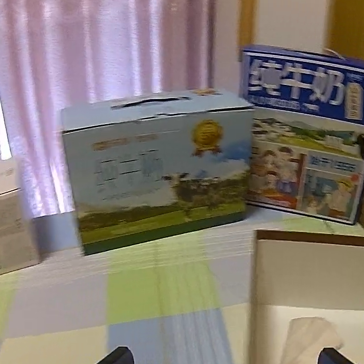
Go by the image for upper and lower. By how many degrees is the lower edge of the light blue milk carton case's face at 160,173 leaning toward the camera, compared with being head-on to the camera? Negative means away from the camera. -25
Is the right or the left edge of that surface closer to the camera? the left edge
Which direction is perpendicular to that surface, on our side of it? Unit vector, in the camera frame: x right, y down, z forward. x=0.30, y=0.44, z=-0.85
